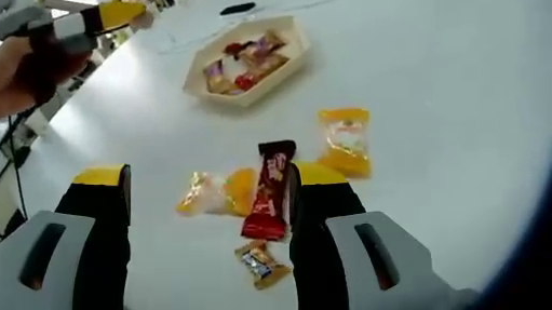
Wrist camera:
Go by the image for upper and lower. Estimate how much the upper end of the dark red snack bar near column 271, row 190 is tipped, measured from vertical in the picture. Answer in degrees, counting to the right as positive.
10
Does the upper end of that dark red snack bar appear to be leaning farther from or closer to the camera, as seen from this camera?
farther
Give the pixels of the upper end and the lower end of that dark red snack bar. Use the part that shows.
column 278, row 140 and column 261, row 239
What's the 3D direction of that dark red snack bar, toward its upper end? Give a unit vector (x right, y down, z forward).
(0.09, -0.87, 0.48)
